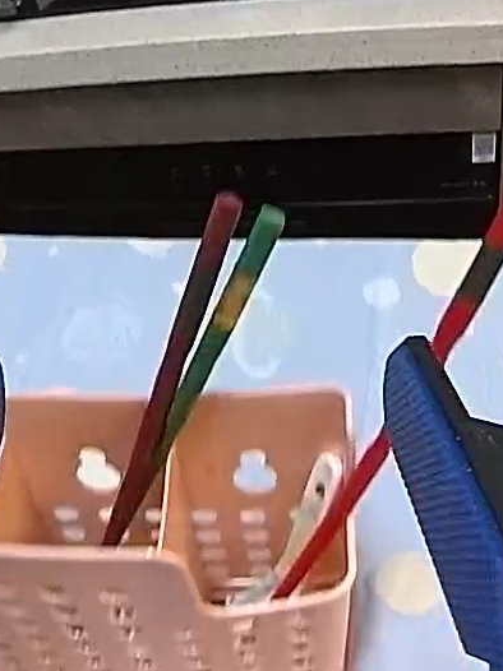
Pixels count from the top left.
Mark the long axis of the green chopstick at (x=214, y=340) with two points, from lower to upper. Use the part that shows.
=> (x=149, y=473) and (x=276, y=206)
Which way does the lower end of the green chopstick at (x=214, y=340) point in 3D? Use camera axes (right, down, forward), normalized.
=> [-0.37, 0.76, 0.54]
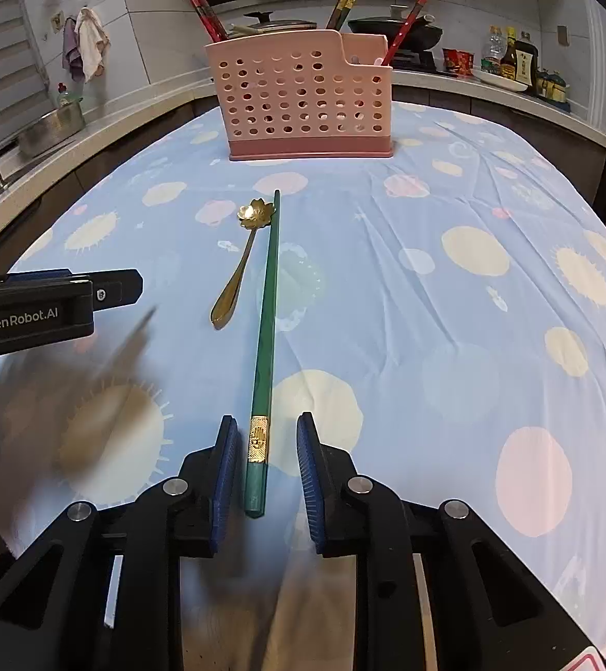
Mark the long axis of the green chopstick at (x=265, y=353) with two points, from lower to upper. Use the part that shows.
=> (x=254, y=517) and (x=277, y=190)
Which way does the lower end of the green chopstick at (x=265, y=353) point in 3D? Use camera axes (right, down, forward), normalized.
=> [0.01, 0.77, -0.64]
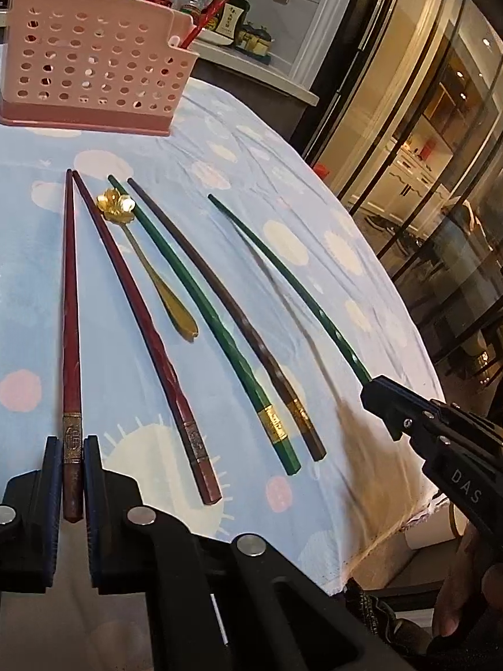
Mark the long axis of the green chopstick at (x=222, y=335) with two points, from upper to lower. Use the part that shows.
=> (x=133, y=205) and (x=295, y=473)
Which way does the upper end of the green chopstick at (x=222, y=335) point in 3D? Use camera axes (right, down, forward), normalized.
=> [-0.53, -0.82, 0.22]
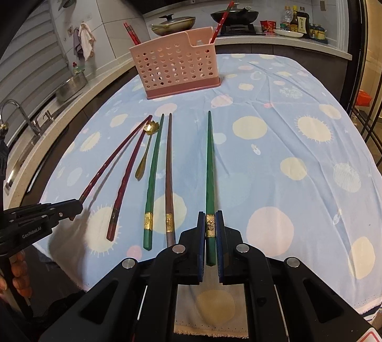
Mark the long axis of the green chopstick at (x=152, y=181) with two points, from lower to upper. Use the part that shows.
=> (x=147, y=250) and (x=163, y=114)
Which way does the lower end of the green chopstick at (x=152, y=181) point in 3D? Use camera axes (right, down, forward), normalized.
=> [0.05, 0.76, -0.65]
